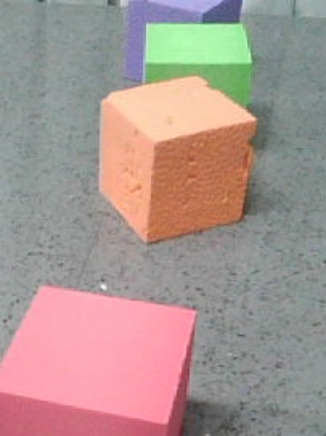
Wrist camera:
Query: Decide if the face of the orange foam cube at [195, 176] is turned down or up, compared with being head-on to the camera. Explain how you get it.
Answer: Normal (right, down, forward): [0.45, 0.50, -0.74]
Result: Down
